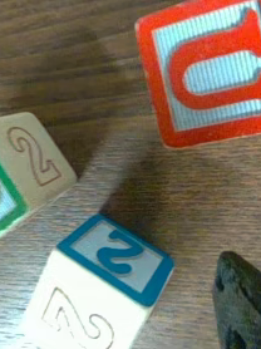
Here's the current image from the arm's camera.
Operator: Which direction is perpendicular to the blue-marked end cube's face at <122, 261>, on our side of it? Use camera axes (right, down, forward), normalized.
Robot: (0.40, -0.83, -0.38)
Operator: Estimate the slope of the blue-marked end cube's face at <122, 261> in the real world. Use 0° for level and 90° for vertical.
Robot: 89°
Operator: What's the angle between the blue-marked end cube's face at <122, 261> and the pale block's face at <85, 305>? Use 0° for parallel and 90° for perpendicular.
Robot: 89°
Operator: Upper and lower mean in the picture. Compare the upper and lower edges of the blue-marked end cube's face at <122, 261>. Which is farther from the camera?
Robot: upper
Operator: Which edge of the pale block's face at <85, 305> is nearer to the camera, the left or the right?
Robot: right
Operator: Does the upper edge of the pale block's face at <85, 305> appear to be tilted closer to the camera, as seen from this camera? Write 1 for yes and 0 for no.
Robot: 1
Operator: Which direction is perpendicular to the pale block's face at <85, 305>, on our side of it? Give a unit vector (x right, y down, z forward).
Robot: (-0.30, 0.25, -0.92)
